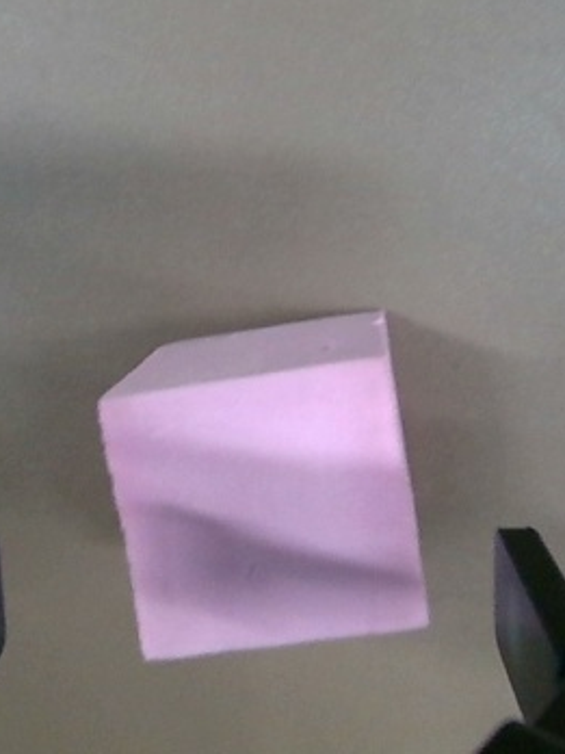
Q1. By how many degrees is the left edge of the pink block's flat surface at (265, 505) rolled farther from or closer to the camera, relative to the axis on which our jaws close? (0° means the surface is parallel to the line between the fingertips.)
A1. 6° farther

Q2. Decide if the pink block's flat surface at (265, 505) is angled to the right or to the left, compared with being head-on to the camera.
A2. Left

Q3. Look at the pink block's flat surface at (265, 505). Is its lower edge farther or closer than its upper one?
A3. Farther

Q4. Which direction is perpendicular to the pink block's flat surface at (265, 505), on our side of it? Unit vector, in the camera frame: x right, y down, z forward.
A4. [-0.12, 0.22, -0.97]

